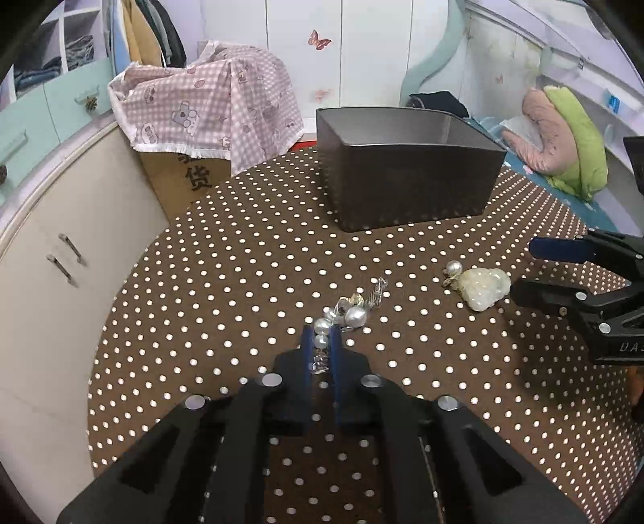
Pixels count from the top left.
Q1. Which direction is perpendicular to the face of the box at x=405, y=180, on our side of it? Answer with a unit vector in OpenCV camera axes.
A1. x=0.20, y=0.75, z=-0.63

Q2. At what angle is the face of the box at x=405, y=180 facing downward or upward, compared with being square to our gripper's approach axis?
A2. 36 deg downward

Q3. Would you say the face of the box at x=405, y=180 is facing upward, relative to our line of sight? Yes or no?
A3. no

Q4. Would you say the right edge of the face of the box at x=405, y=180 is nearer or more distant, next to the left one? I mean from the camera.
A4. more distant

